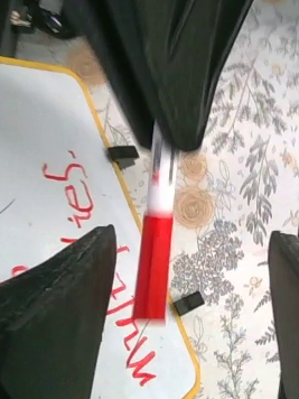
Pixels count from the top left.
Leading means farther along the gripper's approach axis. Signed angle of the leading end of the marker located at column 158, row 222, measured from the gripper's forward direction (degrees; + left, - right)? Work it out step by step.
Ends: upper column 167, row 128; lower column 149, row 320
Axis, lower to upper (right, down, forward): [0.09, -0.99, 0.03]
Fingers: [0.06, -0.79, 0.62]
Result: -6
